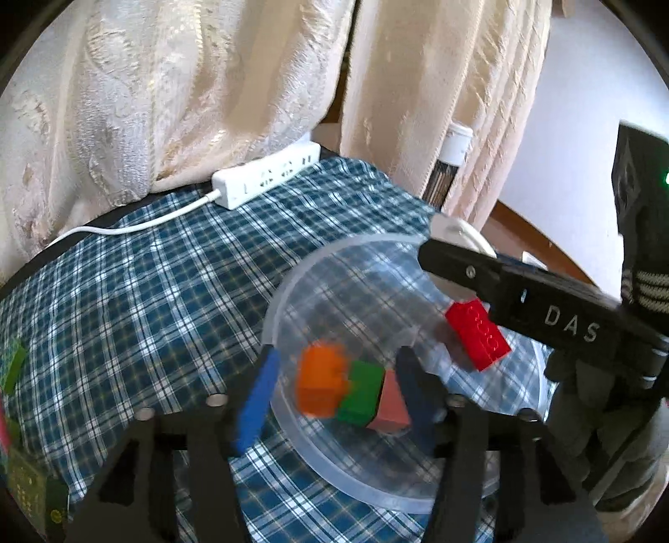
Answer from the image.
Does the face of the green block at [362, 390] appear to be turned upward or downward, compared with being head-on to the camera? upward
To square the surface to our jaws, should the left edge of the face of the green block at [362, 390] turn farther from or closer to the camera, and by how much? turn it farther from the camera by 5°
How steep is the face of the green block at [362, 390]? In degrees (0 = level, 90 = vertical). 2°
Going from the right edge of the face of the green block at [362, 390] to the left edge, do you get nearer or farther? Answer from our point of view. nearer
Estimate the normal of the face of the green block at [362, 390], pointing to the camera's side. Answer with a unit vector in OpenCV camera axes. x=0.10, y=-0.68, z=-0.72
